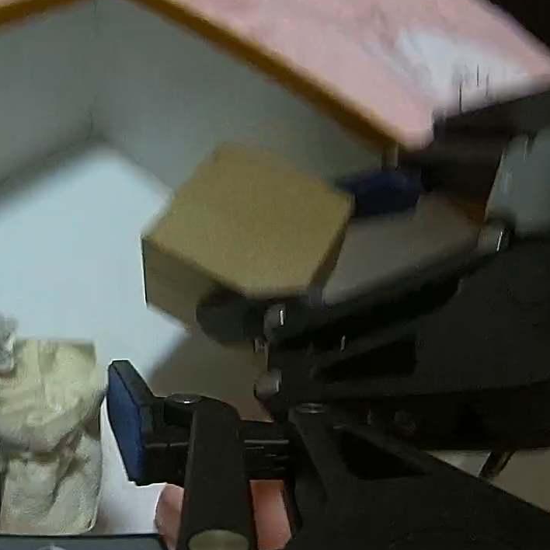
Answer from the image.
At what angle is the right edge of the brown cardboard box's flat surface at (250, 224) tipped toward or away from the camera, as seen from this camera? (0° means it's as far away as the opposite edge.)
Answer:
6° away
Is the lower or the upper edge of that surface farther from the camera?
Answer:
upper
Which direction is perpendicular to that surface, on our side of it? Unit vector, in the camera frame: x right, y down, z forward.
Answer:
x=0.12, y=-0.51, z=-0.85
